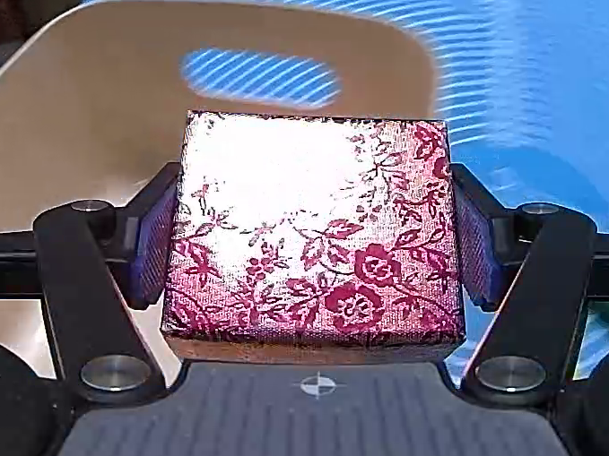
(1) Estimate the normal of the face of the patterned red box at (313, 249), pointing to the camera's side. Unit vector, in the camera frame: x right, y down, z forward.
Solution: (-0.02, -0.41, -0.91)
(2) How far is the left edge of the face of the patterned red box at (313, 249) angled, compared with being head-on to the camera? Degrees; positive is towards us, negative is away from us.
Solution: 0
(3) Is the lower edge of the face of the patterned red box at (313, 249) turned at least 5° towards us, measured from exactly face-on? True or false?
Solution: True
